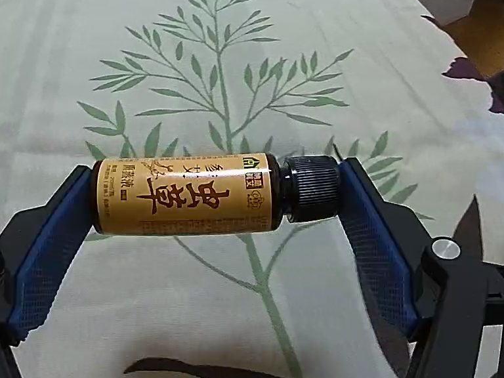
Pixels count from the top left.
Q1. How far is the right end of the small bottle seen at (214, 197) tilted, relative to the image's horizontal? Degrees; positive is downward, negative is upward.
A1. -4

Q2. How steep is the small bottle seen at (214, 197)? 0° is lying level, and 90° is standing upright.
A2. 1°

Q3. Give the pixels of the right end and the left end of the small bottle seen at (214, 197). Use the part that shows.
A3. (339, 184) and (89, 200)

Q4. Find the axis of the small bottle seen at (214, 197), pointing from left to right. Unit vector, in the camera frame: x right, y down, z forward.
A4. x=0.99, y=-0.08, z=0.11

